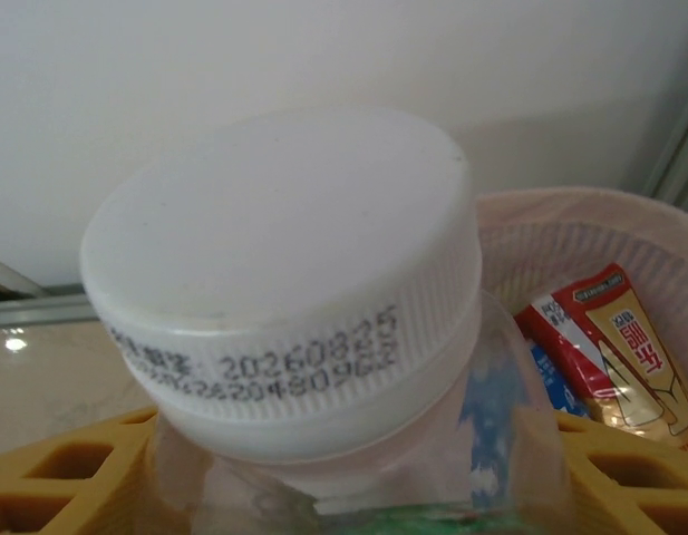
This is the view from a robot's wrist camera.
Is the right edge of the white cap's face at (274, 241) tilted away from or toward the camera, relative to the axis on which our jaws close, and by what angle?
Toward by 7°

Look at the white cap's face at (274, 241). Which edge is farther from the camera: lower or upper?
Upper

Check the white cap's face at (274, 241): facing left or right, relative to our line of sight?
Left

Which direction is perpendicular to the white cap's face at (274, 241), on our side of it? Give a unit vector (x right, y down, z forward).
x=-0.15, y=-0.67, z=-0.72

